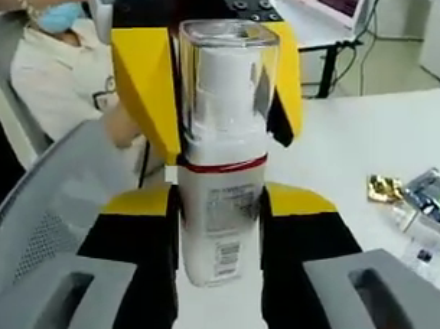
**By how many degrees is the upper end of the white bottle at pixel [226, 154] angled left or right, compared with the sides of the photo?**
5 degrees right

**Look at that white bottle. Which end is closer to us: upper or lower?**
the upper end

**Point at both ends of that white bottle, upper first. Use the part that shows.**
[237, 20] and [213, 286]

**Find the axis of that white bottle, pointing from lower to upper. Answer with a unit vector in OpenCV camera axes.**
[0.06, -0.82, -0.57]

